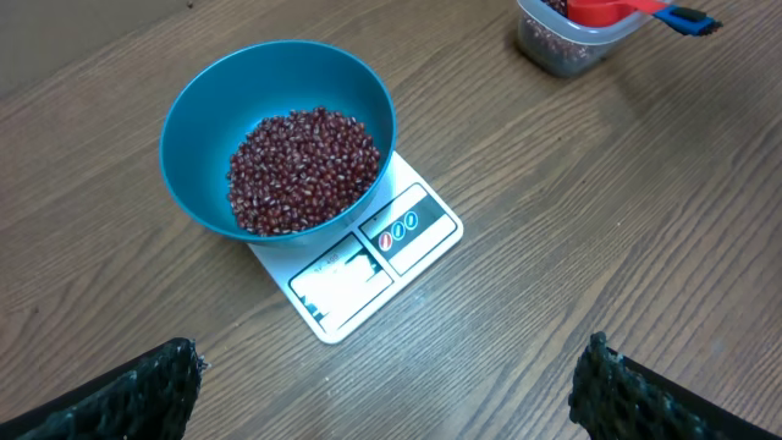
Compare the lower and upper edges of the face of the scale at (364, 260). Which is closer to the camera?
The lower edge.

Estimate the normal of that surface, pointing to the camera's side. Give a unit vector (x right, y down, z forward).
(0.05, -0.31, -0.95)

